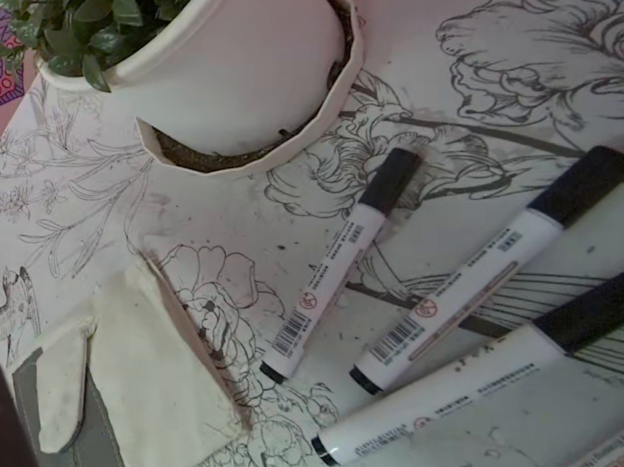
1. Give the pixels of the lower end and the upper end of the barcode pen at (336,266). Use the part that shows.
(268,377) and (409,149)
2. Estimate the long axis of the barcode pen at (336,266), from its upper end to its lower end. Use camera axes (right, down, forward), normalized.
x=-0.49, y=0.86, z=-0.10
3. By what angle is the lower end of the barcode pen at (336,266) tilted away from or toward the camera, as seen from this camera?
Toward by 4 degrees.
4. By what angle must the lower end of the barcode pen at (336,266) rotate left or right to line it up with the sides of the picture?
Turn it right by 32 degrees.
